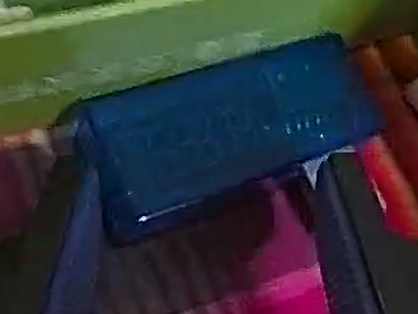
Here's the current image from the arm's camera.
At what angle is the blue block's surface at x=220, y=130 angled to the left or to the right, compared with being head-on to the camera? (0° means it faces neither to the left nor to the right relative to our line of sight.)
19° to the right.
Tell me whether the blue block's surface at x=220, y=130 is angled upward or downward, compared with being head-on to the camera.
Upward.
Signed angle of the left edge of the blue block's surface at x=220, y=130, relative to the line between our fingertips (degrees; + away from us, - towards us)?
-15
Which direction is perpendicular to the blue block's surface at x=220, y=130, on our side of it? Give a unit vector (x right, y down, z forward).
[0.28, -0.36, -0.89]
